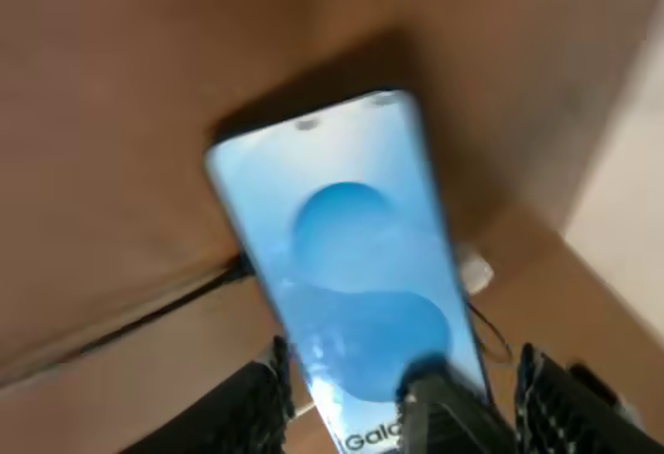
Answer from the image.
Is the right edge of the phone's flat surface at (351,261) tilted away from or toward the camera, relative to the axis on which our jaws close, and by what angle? 12 deg away
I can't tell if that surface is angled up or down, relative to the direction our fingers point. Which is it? up
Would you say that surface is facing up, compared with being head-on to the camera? no
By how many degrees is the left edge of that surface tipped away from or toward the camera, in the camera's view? 5 deg toward
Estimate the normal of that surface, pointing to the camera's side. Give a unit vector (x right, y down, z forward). (0.04, 0.30, -0.95)
